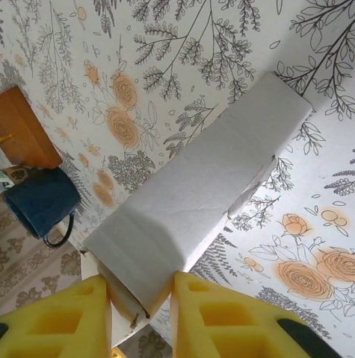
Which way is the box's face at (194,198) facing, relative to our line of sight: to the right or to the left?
To the right.

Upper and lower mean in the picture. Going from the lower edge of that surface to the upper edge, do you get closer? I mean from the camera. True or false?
False.

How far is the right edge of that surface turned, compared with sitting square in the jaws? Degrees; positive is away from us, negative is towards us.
12

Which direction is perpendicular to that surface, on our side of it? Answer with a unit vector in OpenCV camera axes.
(0.32, -0.45, -0.83)

